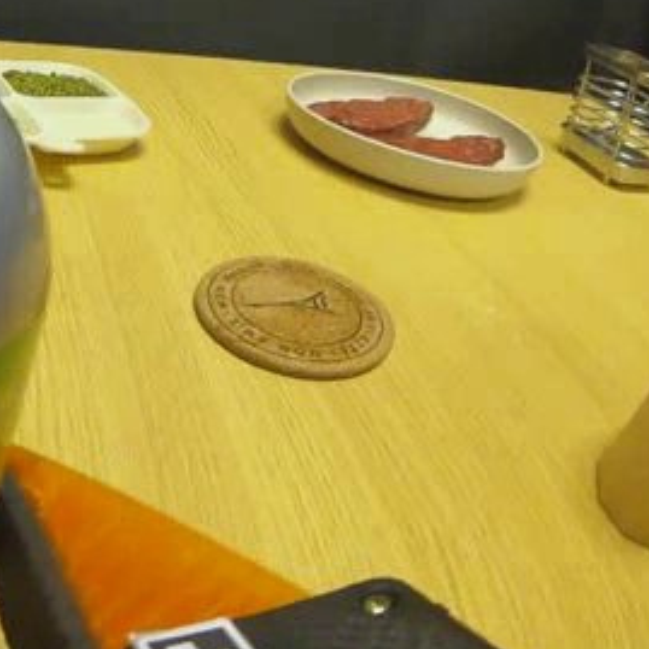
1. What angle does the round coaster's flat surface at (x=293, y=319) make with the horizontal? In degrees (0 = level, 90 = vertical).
0 degrees
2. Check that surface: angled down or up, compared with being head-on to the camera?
up
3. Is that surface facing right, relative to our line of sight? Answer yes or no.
yes
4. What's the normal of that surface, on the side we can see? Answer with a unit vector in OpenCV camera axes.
x=0.35, y=-0.78, z=-0.52
